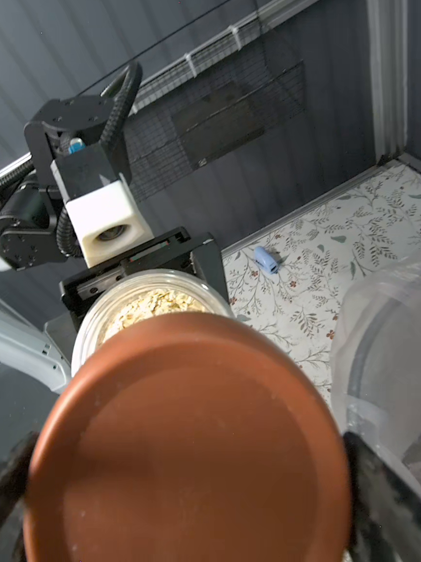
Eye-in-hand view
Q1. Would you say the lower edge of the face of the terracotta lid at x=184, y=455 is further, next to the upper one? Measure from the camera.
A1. yep

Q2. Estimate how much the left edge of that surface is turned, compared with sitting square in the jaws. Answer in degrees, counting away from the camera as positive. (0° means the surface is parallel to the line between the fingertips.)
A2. -1

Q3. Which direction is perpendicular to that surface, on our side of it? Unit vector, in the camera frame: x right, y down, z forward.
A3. [0.05, 0.12, -0.99]

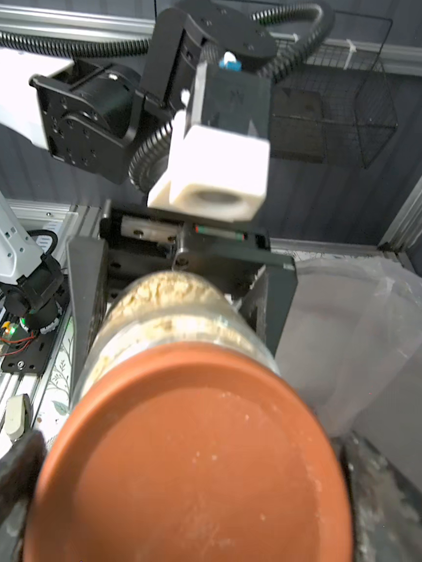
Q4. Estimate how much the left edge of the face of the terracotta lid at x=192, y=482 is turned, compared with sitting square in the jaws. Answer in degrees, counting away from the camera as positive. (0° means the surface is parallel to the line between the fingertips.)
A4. -4

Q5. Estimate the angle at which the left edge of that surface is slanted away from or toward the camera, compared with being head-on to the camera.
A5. toward by 3 degrees

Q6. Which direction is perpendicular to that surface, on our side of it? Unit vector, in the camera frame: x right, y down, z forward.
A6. [0.10, -0.04, -0.99]

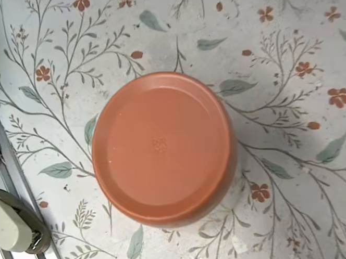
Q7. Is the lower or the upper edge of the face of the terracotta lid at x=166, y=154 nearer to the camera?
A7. lower

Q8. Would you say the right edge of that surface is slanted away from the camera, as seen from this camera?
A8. nope

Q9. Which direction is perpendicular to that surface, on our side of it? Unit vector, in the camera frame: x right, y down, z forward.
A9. [-0.22, -0.30, -0.93]

